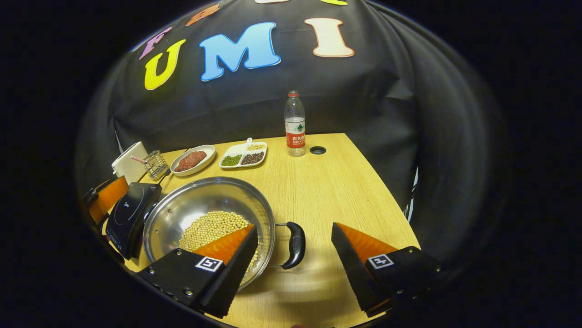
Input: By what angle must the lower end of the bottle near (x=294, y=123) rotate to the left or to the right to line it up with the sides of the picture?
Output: Turn it to the left by 4°.
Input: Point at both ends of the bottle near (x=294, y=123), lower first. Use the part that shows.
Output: (x=297, y=156) and (x=292, y=90)
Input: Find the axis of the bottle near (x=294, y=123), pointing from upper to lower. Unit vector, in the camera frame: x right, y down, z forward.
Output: x=0.07, y=0.92, z=0.40
